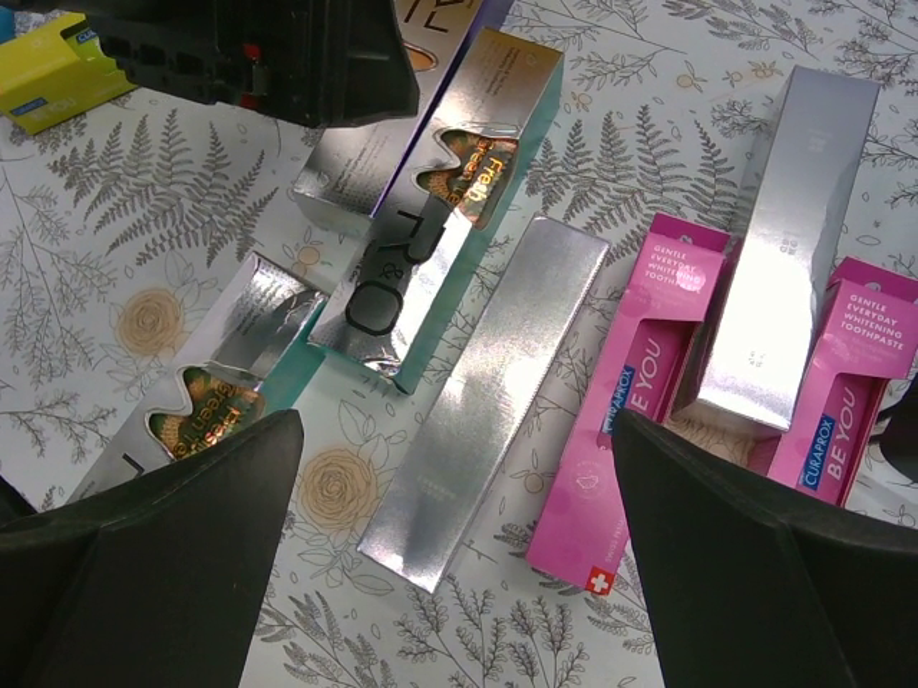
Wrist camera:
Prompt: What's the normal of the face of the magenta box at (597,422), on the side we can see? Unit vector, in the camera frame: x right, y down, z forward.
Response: x=-0.15, y=-0.26, z=-0.95

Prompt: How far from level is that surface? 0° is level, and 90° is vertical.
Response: 1 deg

